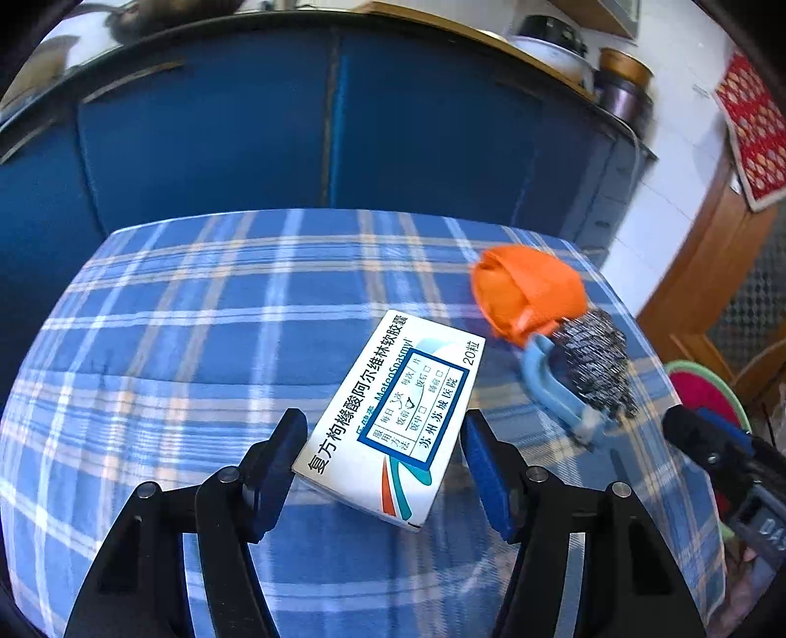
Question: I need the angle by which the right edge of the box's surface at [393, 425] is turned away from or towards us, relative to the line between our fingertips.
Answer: 2° away.

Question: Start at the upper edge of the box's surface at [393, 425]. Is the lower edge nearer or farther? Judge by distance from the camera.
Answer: Nearer.

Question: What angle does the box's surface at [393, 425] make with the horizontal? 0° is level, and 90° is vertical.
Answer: 5°.

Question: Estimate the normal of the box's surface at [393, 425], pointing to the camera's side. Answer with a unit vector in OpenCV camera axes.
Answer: x=0.06, y=-0.66, z=-0.75

